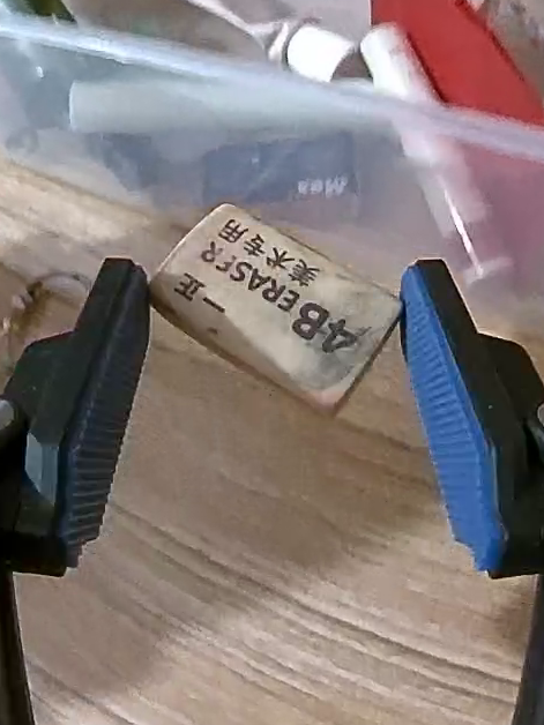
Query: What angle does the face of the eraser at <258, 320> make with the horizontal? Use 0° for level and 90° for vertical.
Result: 12 degrees
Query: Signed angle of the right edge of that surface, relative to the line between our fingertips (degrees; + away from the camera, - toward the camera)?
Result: -3
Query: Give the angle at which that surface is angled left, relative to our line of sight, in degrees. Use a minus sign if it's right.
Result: 4
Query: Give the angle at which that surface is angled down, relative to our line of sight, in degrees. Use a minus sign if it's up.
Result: -21
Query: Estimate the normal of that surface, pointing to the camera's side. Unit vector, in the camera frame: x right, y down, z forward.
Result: x=-0.05, y=-0.30, z=-0.95
